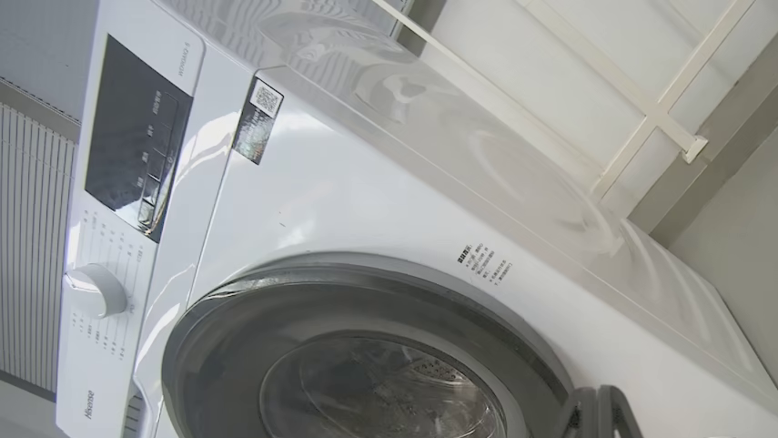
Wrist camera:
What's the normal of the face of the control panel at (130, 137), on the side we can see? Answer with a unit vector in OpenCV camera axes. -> (-0.43, 0.24, -0.87)
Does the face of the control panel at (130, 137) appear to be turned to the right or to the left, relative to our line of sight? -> To the left.
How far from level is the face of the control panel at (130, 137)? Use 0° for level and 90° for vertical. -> 82 degrees.
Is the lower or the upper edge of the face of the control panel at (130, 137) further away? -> The lower edge.
